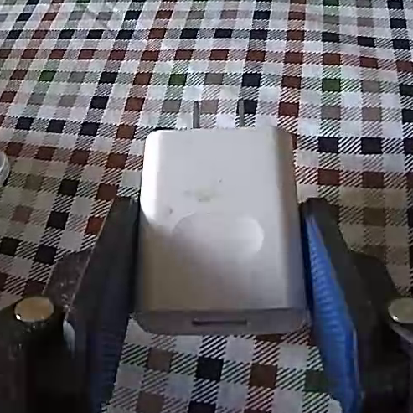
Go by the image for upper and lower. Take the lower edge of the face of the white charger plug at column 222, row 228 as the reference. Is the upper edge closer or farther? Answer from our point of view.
farther
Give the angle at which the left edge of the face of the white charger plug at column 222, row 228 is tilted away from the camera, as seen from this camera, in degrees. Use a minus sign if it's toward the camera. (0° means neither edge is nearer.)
5
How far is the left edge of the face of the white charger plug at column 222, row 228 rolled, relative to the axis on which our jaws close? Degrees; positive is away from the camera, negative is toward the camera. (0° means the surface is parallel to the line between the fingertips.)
6
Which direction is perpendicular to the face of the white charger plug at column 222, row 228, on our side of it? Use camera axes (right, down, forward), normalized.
x=-0.11, y=-0.44, z=-0.89
